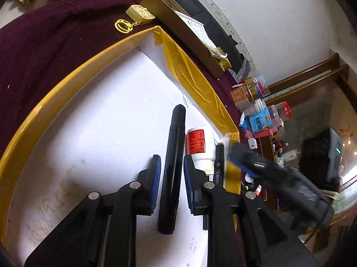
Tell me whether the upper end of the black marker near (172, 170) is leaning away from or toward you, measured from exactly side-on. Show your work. Ends: upper (179, 104); lower (165, 234)
Axis, lower to upper (right, down, forward): (0.08, -0.88, 0.47)
Result: away from me
